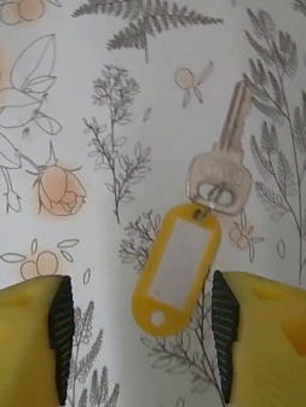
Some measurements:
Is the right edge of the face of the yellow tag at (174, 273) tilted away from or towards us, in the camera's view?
Away
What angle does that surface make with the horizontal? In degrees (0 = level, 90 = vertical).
1°
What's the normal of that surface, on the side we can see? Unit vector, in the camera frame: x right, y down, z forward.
x=0.16, y=-0.02, z=-0.99
